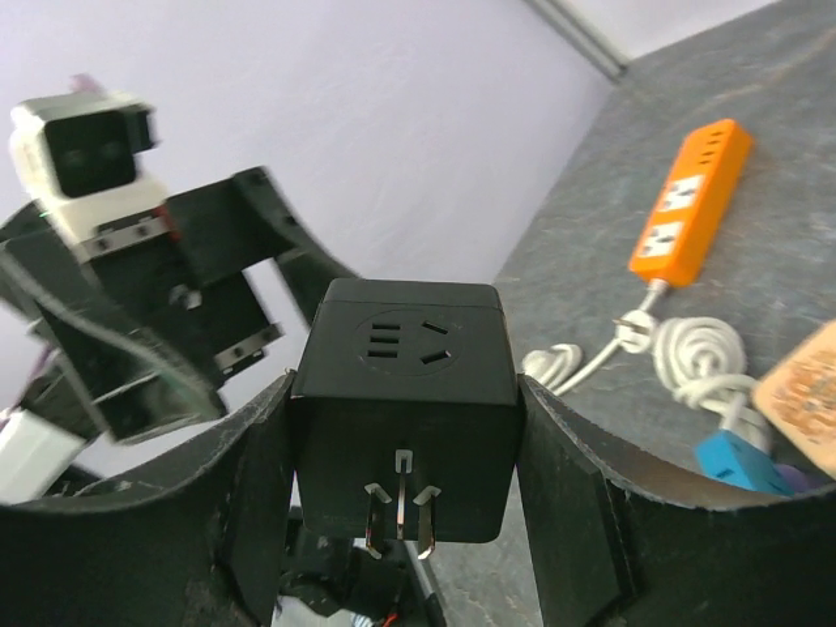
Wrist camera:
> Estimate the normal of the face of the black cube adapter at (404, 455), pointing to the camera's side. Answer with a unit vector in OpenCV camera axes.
(-0.03, 0.46, -0.89)
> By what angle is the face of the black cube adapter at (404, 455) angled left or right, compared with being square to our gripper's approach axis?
3 degrees left.
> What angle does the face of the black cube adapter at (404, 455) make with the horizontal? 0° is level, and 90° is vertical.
85 degrees.
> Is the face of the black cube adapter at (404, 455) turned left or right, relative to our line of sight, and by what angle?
4 degrees left.
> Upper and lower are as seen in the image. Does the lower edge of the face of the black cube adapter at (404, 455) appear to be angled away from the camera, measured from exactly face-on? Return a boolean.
True
